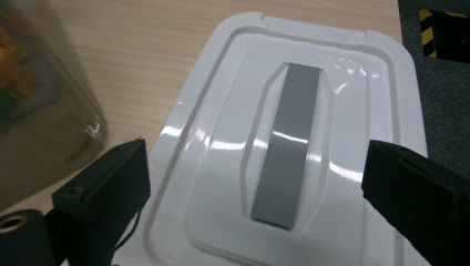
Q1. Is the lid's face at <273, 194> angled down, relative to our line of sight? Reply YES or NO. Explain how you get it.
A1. Normal (right, down, forward): (-0.03, -0.51, -0.86)
Result: NO

